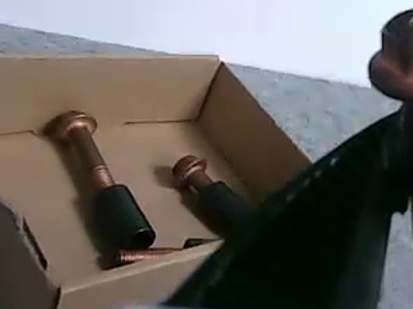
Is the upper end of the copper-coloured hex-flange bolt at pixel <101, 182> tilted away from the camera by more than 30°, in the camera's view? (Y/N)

Y

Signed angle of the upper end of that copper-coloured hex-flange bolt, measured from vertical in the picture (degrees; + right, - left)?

-25

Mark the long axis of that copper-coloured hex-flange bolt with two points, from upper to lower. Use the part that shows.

<68, 111> and <134, 254>

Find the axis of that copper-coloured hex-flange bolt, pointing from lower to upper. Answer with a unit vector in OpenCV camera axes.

[-0.38, -0.60, 0.70]

